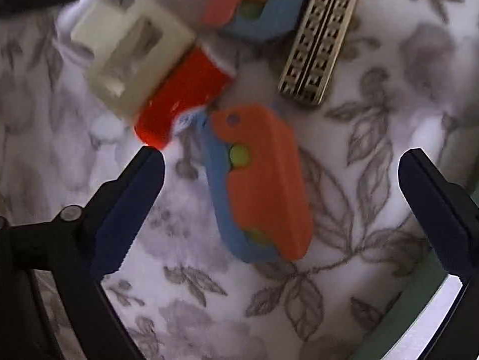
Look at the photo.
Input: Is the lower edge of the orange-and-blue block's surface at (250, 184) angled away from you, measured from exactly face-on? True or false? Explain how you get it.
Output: Normal (right, down, forward): [-0.35, 0.17, -0.92]
Result: true
